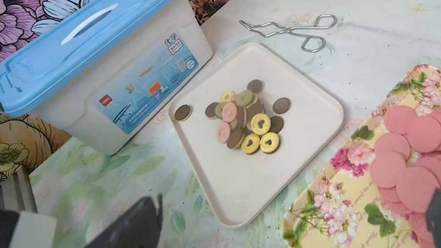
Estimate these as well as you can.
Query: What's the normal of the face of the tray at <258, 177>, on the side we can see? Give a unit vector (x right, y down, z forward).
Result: [-0.47, -0.57, -0.67]
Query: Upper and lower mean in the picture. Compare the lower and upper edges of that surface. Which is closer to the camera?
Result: lower
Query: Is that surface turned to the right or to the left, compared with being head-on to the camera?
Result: left
